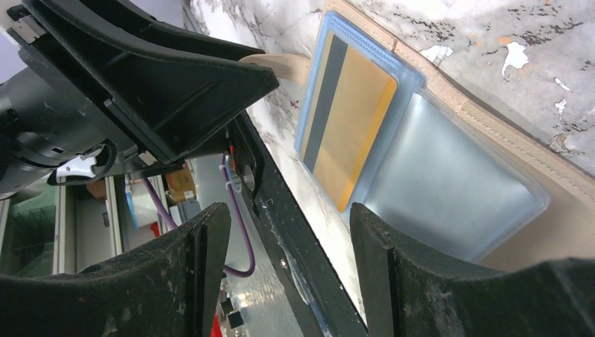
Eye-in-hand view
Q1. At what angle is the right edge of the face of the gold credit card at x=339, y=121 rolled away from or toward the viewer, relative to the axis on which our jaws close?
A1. 60 degrees toward the viewer

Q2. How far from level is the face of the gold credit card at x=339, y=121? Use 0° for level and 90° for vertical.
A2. 2 degrees

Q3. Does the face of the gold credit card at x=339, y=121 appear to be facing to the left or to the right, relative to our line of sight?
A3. to the left

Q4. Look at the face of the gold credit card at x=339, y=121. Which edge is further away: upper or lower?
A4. the lower edge

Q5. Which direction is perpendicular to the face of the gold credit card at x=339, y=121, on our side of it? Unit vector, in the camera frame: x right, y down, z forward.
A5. x=-0.87, y=0.20, z=-0.44

